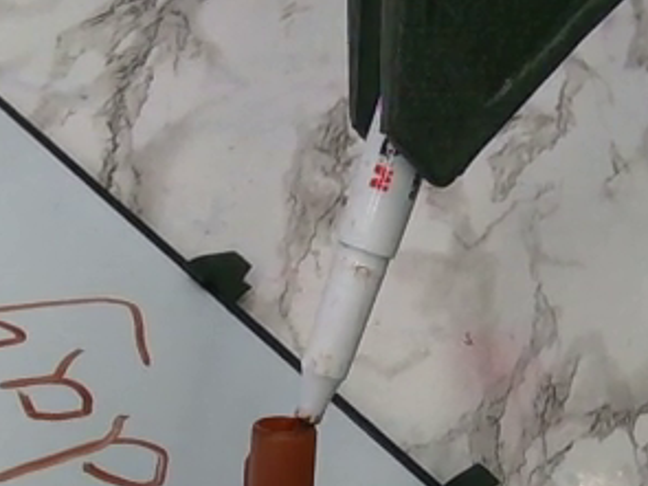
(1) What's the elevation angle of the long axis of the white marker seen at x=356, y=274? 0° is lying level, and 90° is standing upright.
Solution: 39°
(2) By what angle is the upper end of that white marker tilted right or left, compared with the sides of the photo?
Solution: 17° right
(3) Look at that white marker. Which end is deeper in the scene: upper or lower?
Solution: Lower
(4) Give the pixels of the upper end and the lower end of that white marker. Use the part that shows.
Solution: x=404, y=119 and x=310, y=420
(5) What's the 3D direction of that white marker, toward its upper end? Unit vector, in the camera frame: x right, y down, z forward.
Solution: [0.29, -0.95, -0.14]
